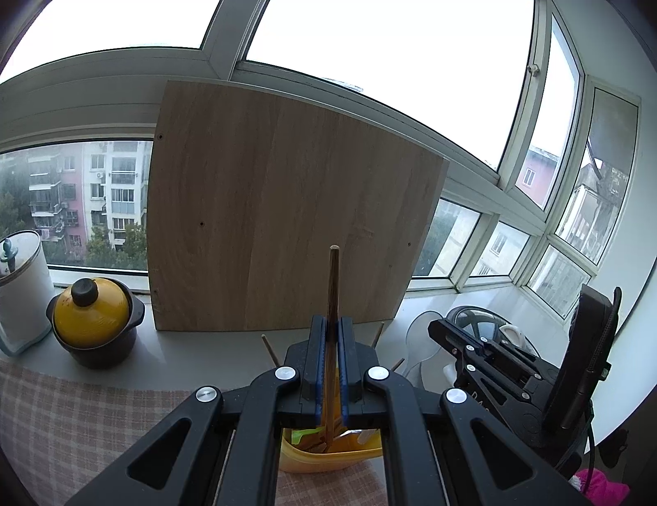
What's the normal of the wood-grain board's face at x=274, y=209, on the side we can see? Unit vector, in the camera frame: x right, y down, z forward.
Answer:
[0.41, 0.41, -0.81]
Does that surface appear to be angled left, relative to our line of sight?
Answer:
nope
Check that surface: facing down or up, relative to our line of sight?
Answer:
down
